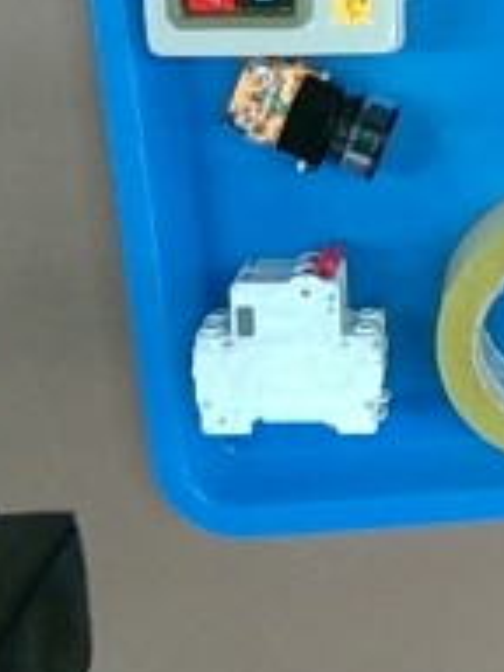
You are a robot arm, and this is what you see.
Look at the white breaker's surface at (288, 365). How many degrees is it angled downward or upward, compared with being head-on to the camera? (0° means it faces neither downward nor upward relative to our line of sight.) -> Down by 20°
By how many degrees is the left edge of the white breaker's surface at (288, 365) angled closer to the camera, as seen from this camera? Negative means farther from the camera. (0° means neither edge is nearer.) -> -5
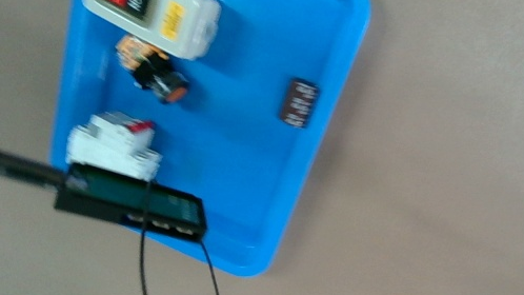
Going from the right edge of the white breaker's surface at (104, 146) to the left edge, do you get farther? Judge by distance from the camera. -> Yes
